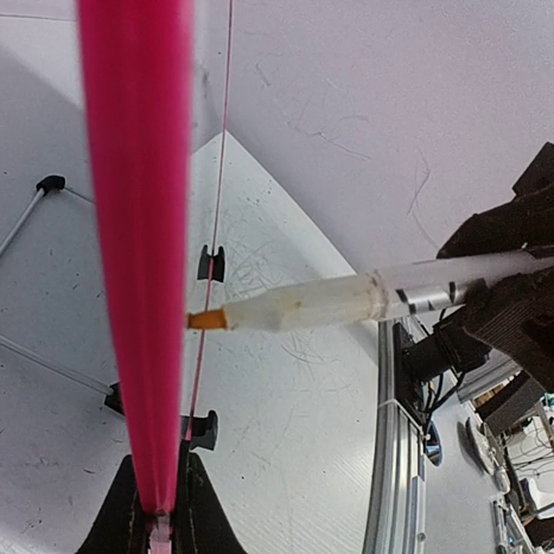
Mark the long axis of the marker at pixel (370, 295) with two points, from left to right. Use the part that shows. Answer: (187, 325) and (553, 256)
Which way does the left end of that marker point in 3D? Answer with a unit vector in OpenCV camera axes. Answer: x=-0.96, y=0.14, z=-0.22
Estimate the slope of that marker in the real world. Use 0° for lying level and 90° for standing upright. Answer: 42°
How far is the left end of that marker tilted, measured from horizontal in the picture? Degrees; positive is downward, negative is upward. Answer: 11
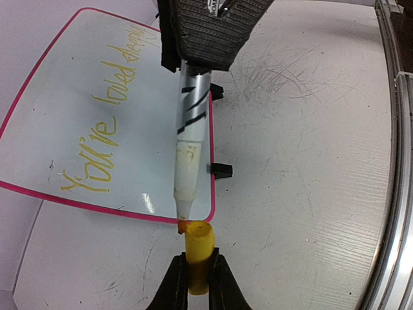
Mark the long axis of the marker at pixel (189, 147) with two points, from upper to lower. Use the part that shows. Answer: (198, 62) and (181, 233)
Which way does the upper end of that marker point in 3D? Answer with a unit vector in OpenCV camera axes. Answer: x=0.12, y=-0.95, z=-0.28
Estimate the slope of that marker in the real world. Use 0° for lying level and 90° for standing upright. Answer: 37°
